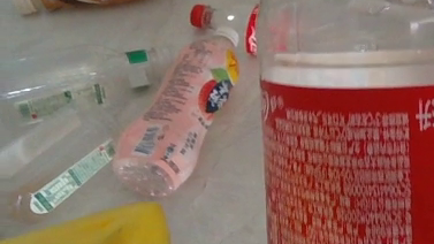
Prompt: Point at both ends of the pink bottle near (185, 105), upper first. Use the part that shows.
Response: (232, 29) and (133, 190)

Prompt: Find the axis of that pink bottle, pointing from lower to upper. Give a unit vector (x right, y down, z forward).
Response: (0.37, -0.76, 0.54)

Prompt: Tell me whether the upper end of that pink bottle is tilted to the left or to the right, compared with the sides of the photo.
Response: Right.

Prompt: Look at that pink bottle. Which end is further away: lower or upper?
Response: Upper.

